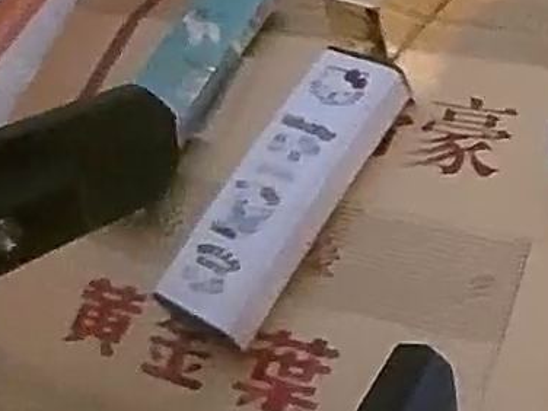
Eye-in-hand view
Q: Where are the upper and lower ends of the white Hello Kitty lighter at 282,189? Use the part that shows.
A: 373,50 and 199,330
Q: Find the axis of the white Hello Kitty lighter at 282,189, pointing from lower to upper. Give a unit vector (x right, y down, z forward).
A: (0.52, -0.80, 0.30)
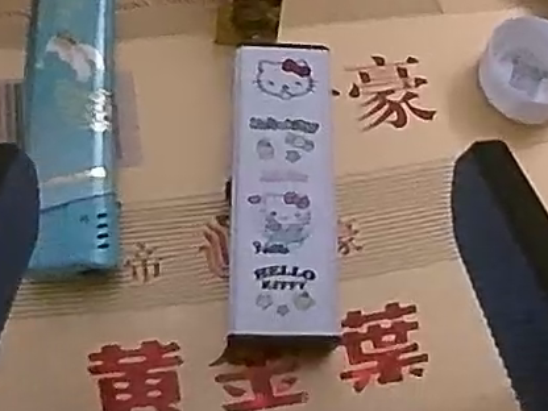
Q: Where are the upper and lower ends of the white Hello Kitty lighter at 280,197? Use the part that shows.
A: 279,45 and 280,348
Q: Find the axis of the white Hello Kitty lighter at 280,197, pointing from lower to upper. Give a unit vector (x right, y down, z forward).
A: (0.00, -0.92, 0.39)
